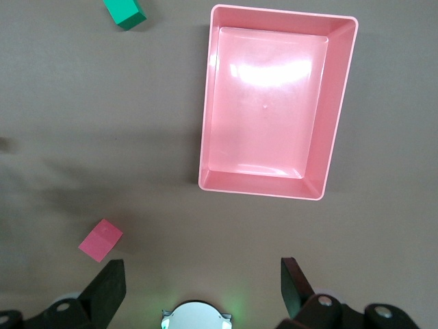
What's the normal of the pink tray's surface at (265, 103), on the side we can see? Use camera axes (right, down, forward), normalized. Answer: [-0.04, 0.27, -0.96]
